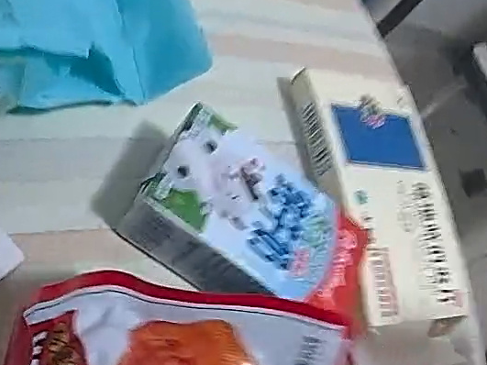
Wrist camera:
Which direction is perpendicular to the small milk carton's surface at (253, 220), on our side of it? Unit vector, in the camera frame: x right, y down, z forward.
(0.47, -0.41, -0.78)

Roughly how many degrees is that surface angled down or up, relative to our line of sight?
23° up

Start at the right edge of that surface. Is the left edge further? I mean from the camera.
no

